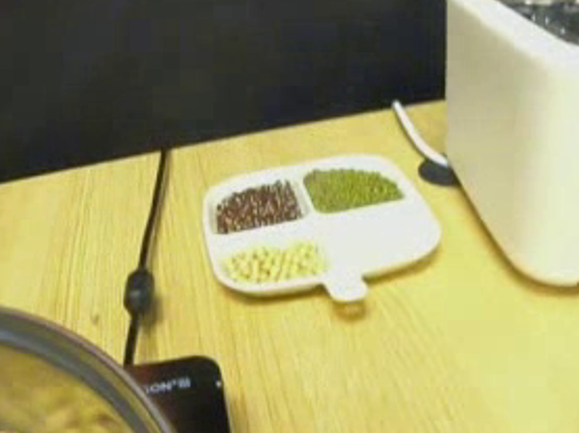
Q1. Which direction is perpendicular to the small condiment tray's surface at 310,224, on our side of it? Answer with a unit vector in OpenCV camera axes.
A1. (-0.15, -0.81, -0.57)

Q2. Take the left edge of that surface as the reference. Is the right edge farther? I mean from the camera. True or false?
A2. False.

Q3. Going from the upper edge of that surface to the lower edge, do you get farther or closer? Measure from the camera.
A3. Closer.

